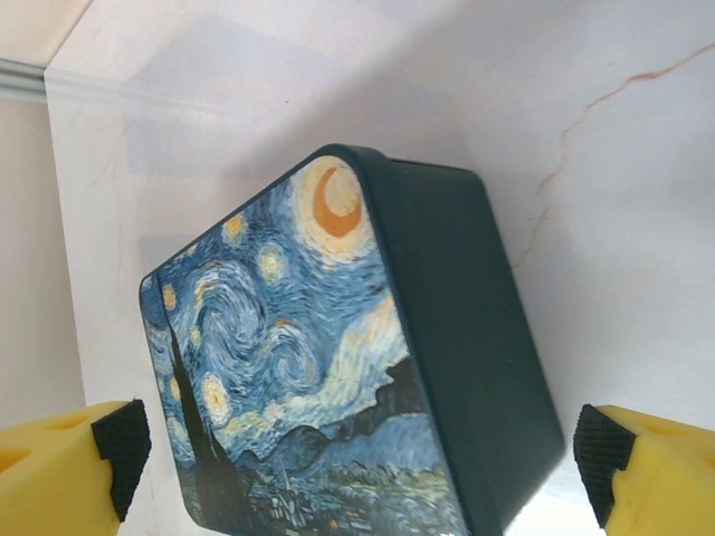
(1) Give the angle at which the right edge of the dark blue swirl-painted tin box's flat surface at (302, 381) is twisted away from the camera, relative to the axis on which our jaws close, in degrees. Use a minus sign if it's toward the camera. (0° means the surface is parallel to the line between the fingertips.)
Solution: -42
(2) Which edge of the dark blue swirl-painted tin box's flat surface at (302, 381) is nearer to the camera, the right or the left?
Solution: The right edge.
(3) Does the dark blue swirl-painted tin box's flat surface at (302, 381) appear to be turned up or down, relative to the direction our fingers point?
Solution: Up.
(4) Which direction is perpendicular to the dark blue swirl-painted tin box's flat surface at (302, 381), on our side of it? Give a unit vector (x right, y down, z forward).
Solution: [-0.67, 0.12, -0.73]
